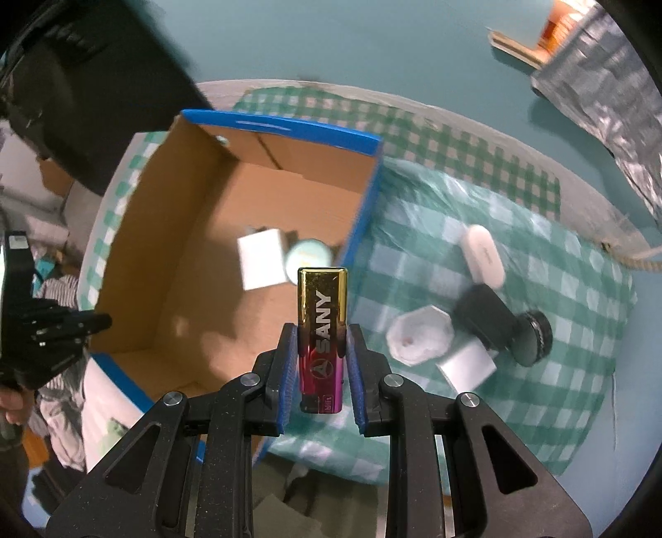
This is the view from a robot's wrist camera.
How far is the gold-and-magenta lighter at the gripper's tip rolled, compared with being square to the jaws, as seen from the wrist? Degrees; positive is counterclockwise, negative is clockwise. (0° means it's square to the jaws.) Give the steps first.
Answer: Ends: upper column 324, row 267; lower column 318, row 414
Axis, lower to upper (right, down, forward): x=0.04, y=-1.00, z=-0.08
Fingers: x=-0.04, y=-0.26, z=0.96
Result: -2
